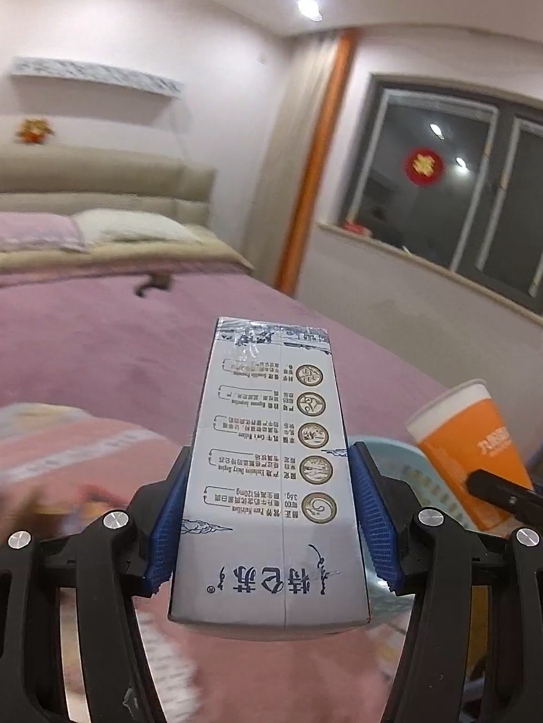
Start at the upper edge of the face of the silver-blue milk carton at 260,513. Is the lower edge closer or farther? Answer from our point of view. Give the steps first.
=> Normal (right, down, forward): [0.12, -0.68, -0.72]
Result: Closer
